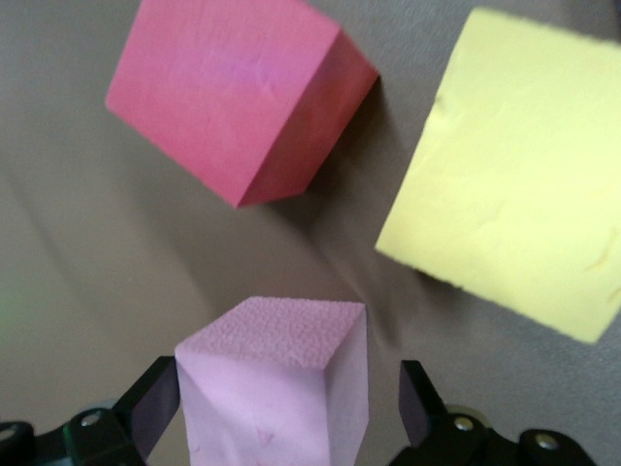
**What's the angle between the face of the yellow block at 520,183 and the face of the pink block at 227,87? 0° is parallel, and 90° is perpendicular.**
1°

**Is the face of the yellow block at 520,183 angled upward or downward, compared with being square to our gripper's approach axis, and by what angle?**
down by 7°

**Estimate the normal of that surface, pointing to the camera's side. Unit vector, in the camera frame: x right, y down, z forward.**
(-0.35, 0.19, -0.92)

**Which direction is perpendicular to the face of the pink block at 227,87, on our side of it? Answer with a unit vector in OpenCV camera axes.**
(-0.33, 0.19, -0.92)

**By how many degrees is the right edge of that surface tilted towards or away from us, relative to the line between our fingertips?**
towards by 19°

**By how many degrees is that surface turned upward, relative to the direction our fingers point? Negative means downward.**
-7

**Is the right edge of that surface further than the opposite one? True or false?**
false

